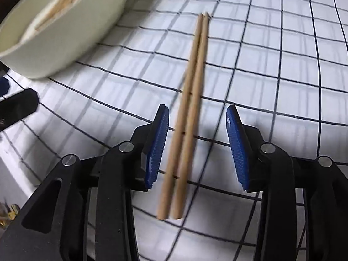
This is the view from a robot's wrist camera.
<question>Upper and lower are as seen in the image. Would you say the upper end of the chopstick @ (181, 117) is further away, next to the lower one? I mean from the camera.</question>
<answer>yes</answer>
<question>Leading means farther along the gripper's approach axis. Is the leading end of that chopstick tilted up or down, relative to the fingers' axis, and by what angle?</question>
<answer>up by 38°</answer>
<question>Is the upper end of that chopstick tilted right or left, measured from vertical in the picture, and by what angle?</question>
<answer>right by 11°</answer>
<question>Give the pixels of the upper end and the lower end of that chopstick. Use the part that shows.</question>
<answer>(202, 14) and (162, 219)</answer>
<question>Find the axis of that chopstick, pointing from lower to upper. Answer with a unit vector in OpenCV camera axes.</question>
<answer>x=0.19, y=-0.94, z=0.29</answer>
